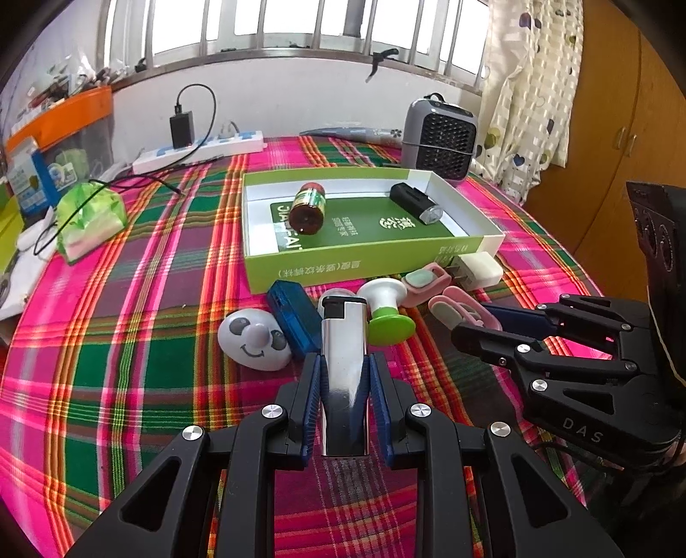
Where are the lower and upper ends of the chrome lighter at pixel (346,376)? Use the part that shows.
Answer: (345,457) and (346,295)
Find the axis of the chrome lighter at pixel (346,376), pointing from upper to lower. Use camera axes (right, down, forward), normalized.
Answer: (-0.01, 0.88, -0.47)
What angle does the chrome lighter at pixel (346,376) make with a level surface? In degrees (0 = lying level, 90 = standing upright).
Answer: 18 deg.
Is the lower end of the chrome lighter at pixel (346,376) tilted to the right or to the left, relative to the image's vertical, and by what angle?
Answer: 0 deg.
